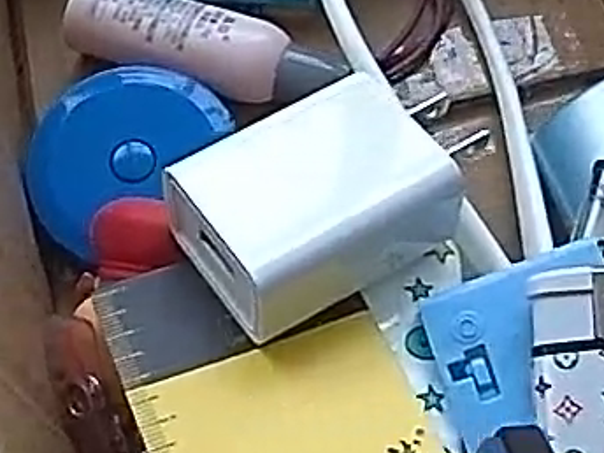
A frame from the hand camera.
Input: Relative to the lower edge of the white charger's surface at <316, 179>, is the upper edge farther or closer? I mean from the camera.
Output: Farther
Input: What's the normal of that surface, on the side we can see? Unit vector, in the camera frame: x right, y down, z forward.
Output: (0.04, -0.56, -0.83)
